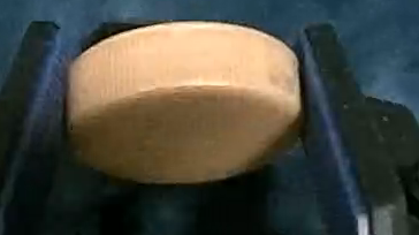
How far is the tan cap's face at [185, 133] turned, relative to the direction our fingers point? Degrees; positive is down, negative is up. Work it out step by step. Normal (right, down, forward): [0.06, 0.83, -0.55]
Fingers: [-0.04, -0.58, 0.81]
Result: 21
